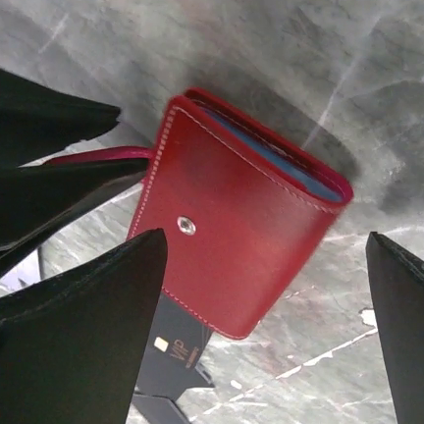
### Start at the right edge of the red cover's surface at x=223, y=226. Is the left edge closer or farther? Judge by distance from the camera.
farther

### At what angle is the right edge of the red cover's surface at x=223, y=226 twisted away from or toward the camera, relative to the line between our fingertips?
toward the camera by 21 degrees

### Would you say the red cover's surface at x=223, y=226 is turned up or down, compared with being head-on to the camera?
down

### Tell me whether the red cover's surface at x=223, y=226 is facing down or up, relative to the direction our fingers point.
up

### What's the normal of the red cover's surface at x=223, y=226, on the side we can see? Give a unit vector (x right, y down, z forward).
[-0.49, 0.55, -0.68]

